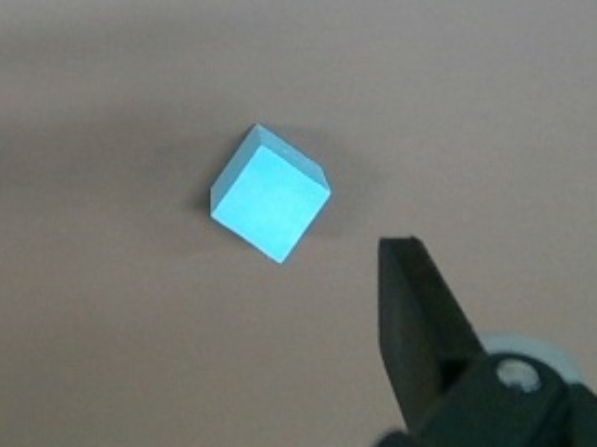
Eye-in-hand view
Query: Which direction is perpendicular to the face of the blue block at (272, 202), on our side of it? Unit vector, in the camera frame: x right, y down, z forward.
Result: x=0.08, y=0.35, z=-0.93
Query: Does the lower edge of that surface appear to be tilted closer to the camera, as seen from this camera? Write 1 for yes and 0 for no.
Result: 0
